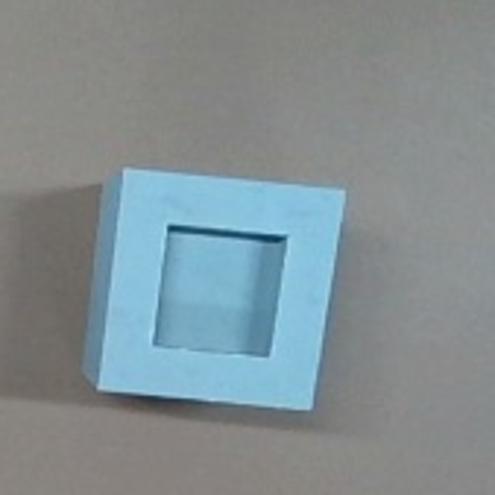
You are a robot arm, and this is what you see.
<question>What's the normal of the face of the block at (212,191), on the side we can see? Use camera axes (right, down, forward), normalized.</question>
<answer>(0.23, 0.00, -0.97)</answer>
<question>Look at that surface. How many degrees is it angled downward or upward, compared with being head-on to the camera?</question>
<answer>3° upward</answer>
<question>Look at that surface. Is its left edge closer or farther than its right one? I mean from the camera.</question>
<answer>closer</answer>
